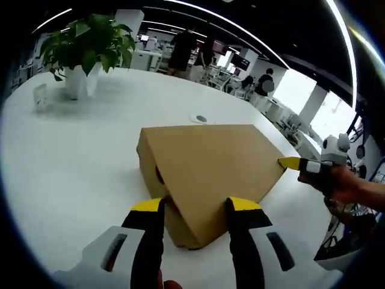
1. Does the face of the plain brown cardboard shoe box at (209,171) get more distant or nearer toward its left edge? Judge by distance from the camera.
nearer
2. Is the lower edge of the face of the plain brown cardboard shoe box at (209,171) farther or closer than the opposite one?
closer
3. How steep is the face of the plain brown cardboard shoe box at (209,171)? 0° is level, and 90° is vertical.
3°
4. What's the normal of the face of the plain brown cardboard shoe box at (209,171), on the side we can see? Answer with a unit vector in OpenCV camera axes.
x=0.32, y=-0.69, z=-0.65
